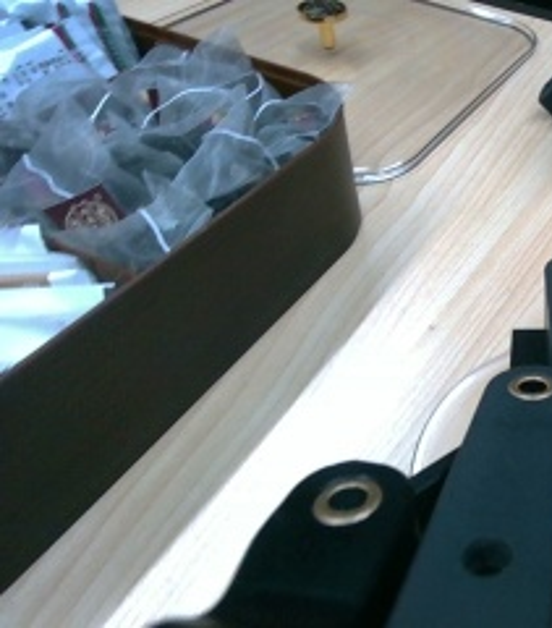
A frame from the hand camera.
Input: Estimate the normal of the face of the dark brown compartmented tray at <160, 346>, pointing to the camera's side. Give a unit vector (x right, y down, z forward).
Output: [0.75, 0.35, -0.56]
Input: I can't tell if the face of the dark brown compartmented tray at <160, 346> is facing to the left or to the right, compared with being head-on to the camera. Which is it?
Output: right
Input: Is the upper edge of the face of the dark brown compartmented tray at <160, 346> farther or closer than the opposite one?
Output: closer
